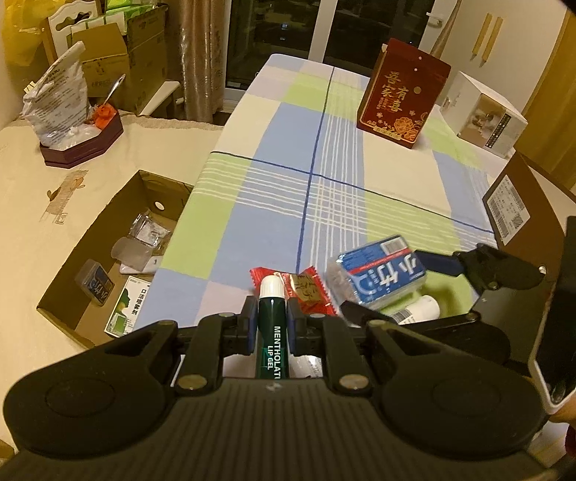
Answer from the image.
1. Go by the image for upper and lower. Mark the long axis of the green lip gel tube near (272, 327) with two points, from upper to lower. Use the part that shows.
(272, 274) and (273, 379)
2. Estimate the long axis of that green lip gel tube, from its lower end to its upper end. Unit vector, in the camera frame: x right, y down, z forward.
(-0.06, -0.58, 0.81)
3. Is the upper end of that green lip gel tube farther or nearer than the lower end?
Farther.
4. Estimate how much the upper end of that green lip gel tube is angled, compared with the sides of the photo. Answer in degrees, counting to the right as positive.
-1
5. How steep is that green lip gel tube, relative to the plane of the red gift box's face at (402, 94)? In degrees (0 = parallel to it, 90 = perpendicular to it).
67 degrees.
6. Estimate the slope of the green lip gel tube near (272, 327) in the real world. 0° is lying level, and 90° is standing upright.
20 degrees.
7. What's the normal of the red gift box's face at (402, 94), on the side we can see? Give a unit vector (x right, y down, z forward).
(-0.24, 0.76, -0.61)
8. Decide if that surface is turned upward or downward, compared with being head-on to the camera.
Down.
